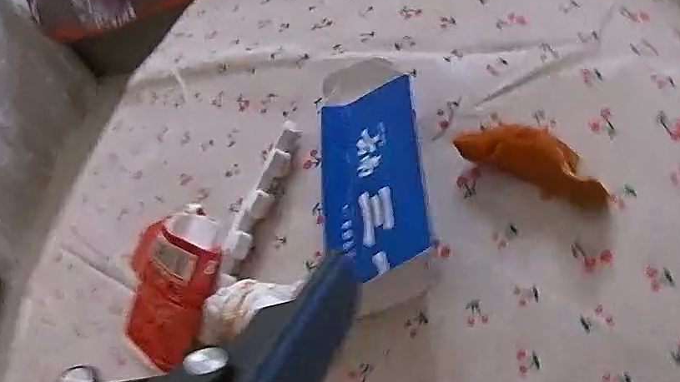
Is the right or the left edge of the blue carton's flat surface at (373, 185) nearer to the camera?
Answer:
Right
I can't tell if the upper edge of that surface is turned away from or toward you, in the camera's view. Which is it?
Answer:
Away
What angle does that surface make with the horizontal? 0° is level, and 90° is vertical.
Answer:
2 degrees
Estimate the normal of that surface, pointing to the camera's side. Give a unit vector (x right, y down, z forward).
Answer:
x=-0.57, y=-0.43, z=-0.70
